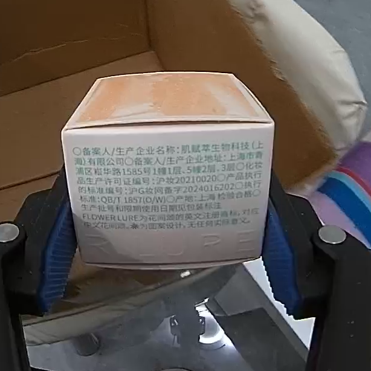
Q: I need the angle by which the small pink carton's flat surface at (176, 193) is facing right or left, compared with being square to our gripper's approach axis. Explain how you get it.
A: Normal (right, down, forward): (0.04, 0.44, -0.90)
Fingers: (-0.06, -0.55, 0.84)
Result: 1° left.
